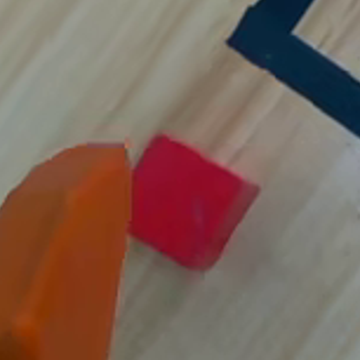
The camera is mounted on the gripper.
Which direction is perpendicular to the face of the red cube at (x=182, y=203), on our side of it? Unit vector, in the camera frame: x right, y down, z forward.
x=-0.22, y=-0.08, z=-0.97
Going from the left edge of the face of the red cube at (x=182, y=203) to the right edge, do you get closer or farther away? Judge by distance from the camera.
Closer
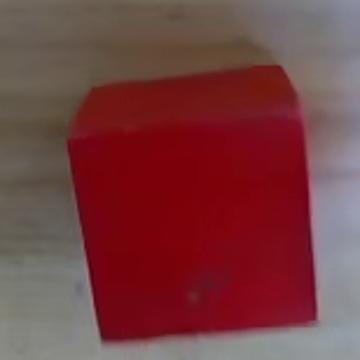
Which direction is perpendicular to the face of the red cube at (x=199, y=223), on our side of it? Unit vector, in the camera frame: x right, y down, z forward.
x=-0.01, y=0.29, z=-0.96
